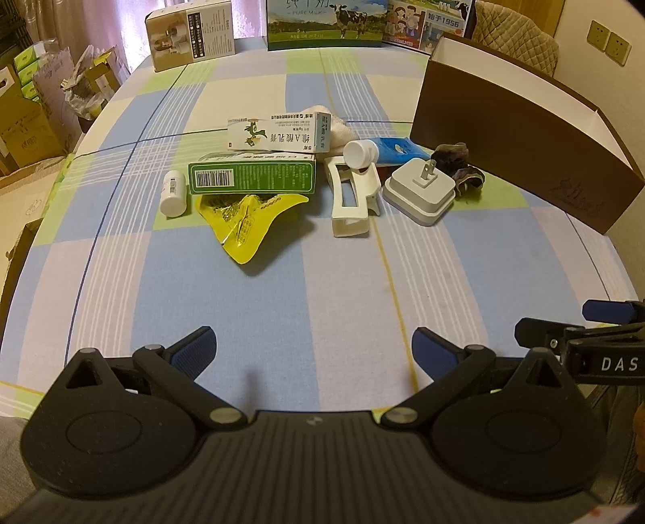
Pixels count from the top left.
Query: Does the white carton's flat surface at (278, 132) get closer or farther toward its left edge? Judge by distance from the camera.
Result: farther
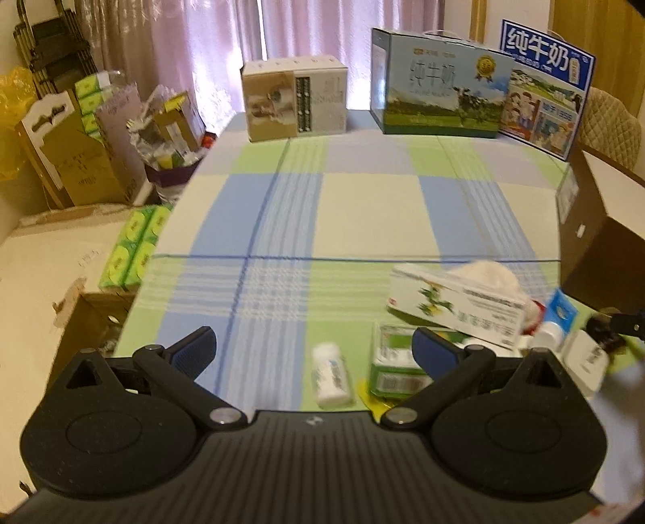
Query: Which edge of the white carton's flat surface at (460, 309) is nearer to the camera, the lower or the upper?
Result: upper
